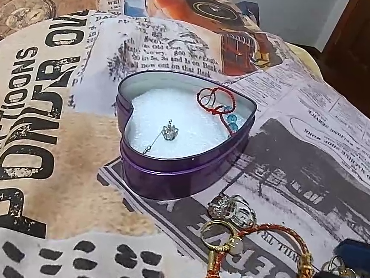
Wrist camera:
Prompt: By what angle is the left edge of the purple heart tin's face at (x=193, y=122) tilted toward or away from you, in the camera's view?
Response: 6° toward.

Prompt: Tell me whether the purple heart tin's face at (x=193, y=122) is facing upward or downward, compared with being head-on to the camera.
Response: Up.

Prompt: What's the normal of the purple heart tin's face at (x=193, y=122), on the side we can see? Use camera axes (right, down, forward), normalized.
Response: x=0.04, y=-0.75, z=-0.66

